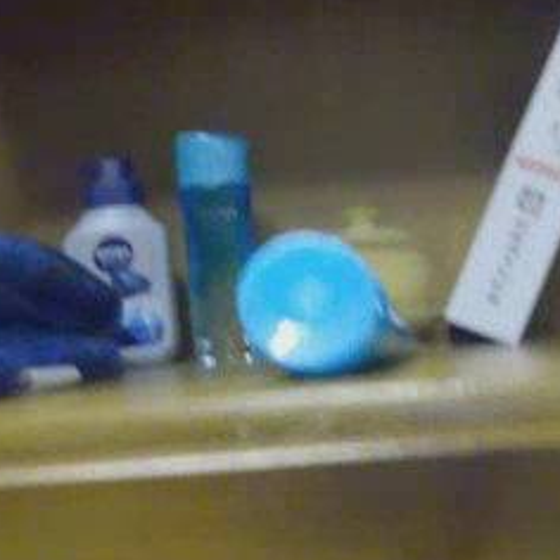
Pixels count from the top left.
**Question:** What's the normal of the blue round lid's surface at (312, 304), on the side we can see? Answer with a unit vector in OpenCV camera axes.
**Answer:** x=0.06, y=-0.04, z=-1.00

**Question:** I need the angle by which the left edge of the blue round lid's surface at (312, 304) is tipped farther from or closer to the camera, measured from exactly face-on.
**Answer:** 6 degrees closer to the camera.

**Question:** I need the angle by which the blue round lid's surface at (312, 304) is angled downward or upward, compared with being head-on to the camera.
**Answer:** 0 degrees.

